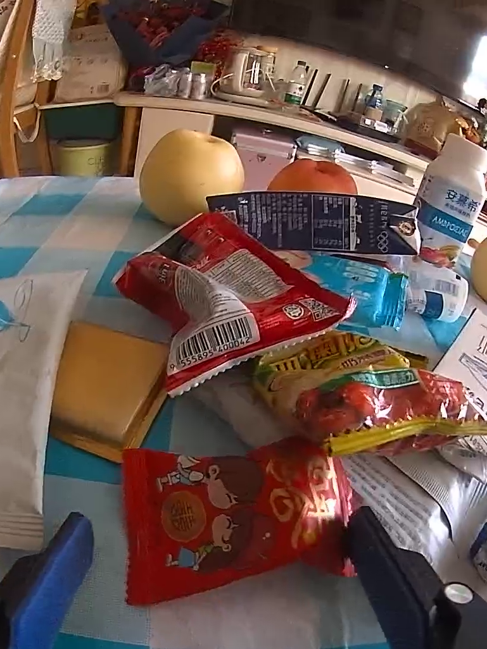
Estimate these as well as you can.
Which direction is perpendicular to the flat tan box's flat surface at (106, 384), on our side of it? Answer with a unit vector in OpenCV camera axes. [0.21, -0.75, -0.62]
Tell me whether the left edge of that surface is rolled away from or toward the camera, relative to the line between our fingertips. toward the camera
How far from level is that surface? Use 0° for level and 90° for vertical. 2 degrees
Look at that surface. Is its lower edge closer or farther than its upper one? closer
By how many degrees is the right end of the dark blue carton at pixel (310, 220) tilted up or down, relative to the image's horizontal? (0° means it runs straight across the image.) down by 7 degrees
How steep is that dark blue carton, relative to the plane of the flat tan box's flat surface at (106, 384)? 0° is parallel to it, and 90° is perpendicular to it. 12 degrees
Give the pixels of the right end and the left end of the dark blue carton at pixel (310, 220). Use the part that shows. (412, 237) and (206, 213)
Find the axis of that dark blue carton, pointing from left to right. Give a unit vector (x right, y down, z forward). [0.99, 0.10, -0.11]
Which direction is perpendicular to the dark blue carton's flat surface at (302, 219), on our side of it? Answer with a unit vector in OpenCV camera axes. [-0.11, 0.14, -0.98]
